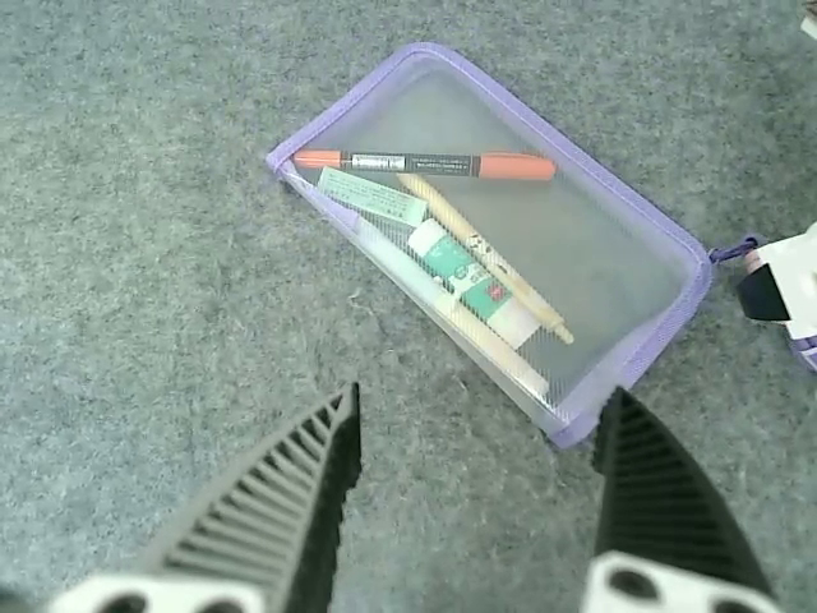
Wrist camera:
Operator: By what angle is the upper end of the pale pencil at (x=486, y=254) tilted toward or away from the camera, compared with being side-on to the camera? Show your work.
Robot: Ends: upper (x=402, y=168); lower (x=572, y=341)
Axis, lower to upper (right, down, forward): (-0.67, -0.72, 0.16)
Result: 8° away from the camera
